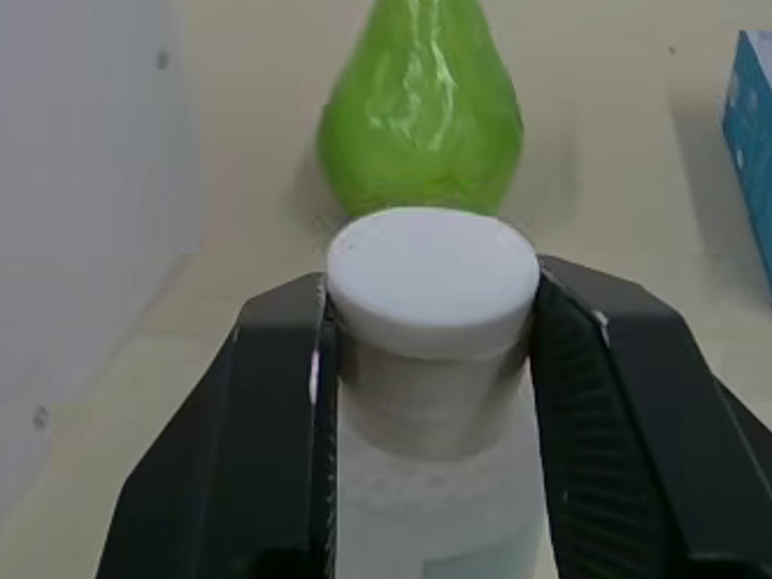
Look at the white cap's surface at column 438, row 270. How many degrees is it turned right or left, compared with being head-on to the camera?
4° right

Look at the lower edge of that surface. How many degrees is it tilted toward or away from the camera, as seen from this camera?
49° toward

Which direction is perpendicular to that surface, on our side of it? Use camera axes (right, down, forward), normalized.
(0.01, -0.74, -0.67)

